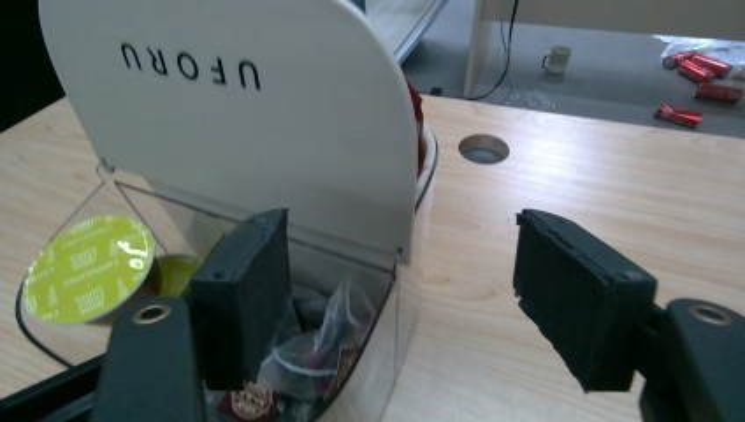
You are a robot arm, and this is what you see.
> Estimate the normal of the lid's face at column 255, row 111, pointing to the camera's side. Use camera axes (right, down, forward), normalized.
(-0.38, 0.60, -0.70)
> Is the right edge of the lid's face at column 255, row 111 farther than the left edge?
No
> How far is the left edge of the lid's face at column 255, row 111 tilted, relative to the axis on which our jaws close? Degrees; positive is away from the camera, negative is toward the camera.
22
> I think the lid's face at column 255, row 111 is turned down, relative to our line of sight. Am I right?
Yes
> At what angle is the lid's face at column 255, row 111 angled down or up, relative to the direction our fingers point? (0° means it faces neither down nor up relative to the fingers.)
23 degrees down
